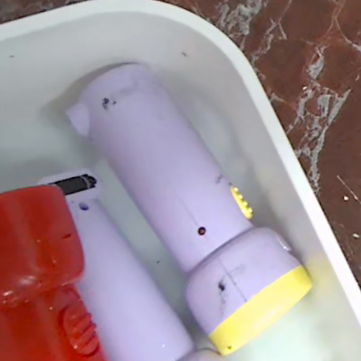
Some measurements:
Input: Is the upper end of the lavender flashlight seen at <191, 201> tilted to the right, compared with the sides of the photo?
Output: nope
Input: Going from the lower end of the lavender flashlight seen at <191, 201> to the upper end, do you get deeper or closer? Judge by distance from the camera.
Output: deeper
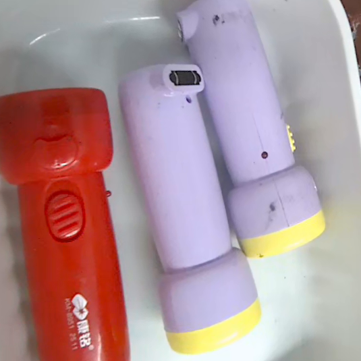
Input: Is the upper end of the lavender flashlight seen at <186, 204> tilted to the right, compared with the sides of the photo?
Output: nope
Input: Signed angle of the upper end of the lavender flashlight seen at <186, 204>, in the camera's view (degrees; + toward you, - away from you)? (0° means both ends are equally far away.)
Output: 3
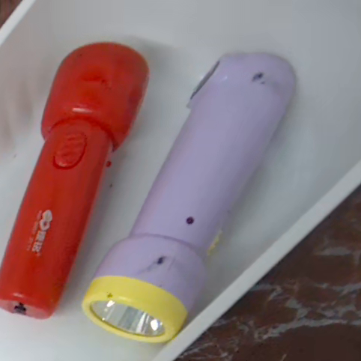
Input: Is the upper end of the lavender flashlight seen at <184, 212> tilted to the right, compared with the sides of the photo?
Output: yep
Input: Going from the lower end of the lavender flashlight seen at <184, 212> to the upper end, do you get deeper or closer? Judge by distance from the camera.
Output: deeper
